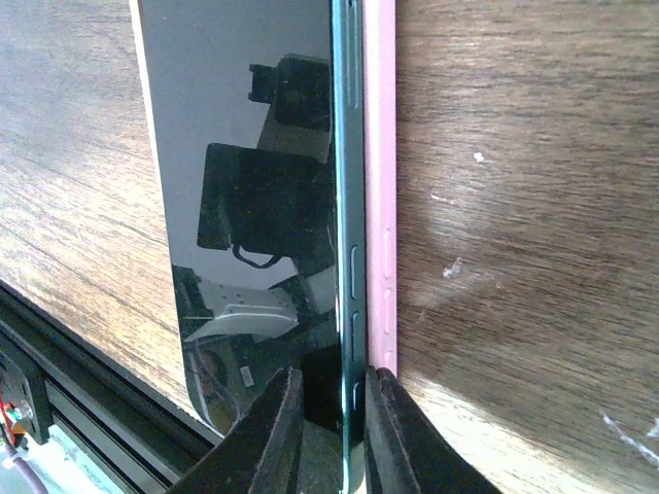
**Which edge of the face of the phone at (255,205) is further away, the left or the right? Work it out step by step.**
Normal (right, down, forward): [-0.54, 0.21, -0.81]
Result: The left edge

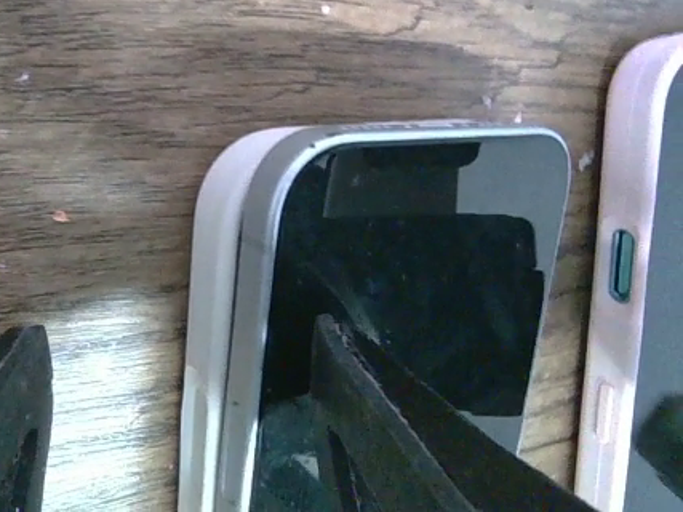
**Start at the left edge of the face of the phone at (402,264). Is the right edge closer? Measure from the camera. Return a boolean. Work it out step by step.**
Normal (right, down, forward): [0.65, 0.32, -0.69]
Result: False

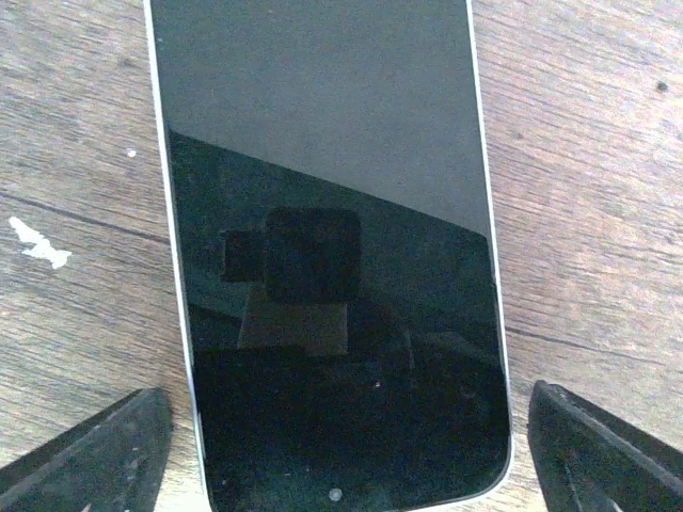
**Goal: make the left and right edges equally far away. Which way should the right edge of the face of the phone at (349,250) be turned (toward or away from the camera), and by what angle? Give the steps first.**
Normal (right, down, forward): [0.10, 0.00, -0.99]
Result: Turn it toward the camera by 7 degrees

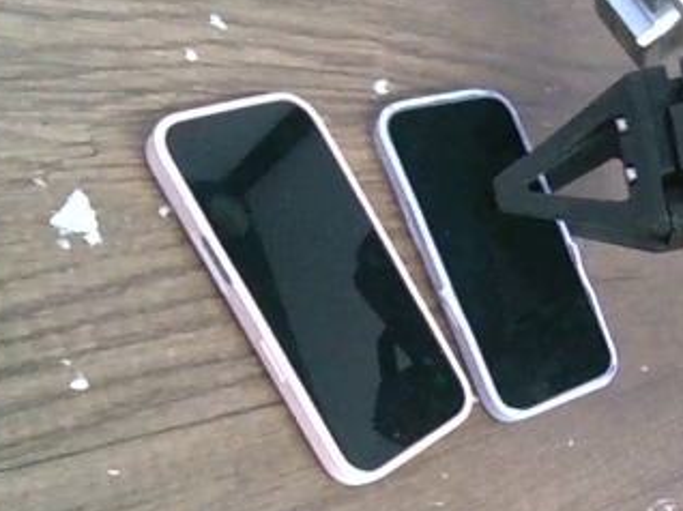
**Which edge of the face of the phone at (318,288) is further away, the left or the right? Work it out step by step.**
Normal (right, down, forward): [0.50, -0.39, -0.77]
Result: The right edge

